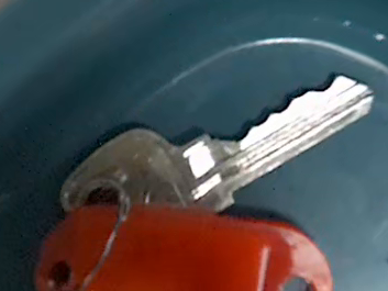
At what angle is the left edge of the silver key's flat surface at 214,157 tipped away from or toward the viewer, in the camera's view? 6° toward
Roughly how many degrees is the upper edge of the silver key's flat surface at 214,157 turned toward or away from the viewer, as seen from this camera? 13° toward
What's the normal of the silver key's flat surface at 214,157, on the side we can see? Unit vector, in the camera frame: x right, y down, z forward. (0.08, 0.21, -0.98)
